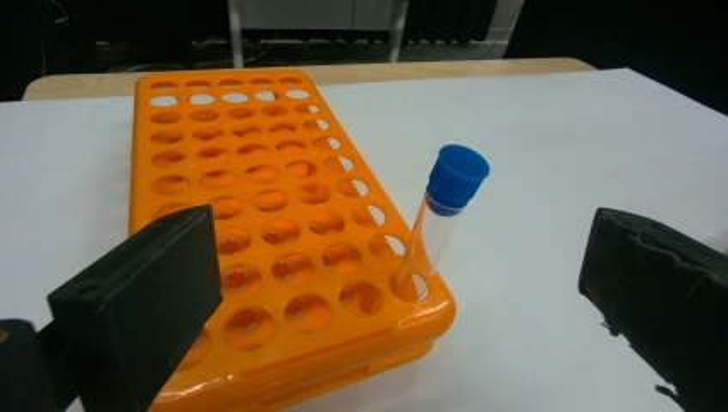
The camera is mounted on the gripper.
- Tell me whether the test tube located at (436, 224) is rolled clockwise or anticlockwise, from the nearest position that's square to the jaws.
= Clockwise
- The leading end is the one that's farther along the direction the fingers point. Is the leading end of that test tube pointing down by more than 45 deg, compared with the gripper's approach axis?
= Yep
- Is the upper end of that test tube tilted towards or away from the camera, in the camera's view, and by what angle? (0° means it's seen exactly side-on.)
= 49 deg towards the camera
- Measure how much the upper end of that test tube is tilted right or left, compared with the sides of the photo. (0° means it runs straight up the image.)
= 23 deg right
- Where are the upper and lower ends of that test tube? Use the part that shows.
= (468, 148) and (404, 299)
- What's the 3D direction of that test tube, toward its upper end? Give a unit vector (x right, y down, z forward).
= (0.13, -0.67, -0.73)
